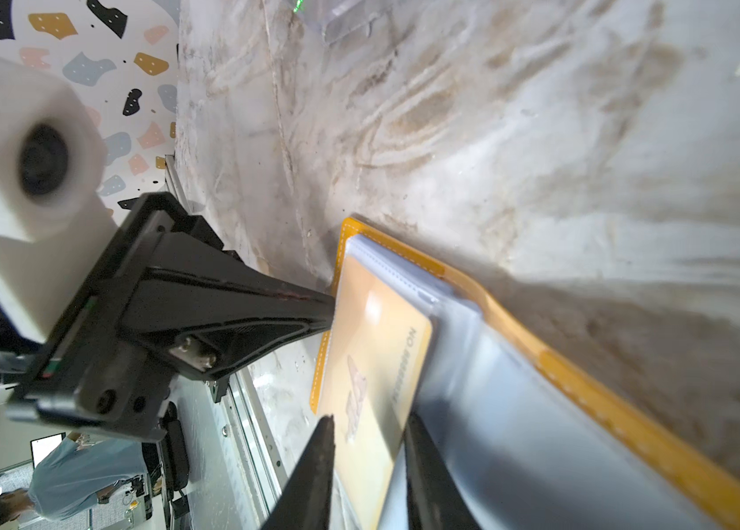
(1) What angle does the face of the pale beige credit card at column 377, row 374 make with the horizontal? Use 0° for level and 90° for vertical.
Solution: 10 degrees
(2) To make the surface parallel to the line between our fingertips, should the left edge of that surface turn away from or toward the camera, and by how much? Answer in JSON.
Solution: {"turn": "toward", "degrees": 58}
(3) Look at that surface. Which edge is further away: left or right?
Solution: left
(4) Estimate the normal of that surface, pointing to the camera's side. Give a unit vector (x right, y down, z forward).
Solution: (-0.84, -0.01, -0.54)
